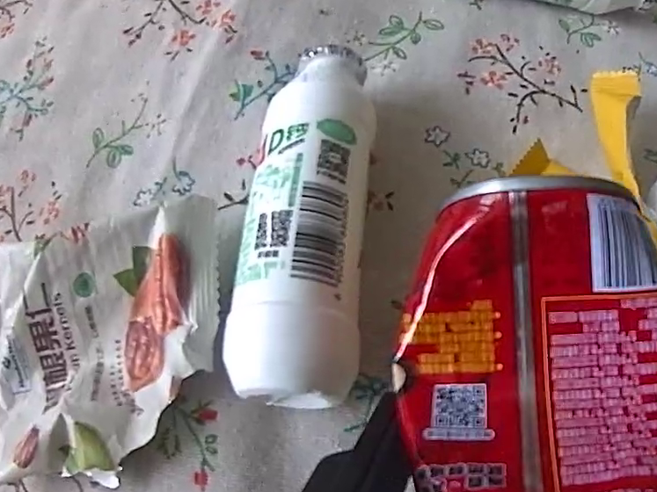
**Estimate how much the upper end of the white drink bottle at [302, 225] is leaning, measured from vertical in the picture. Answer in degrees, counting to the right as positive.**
5

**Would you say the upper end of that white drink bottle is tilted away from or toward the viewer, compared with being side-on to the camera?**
away from the viewer

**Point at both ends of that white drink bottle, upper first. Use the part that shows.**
[328, 44] and [295, 407]

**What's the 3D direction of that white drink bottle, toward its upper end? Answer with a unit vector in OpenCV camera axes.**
(0.05, -0.91, 0.41)

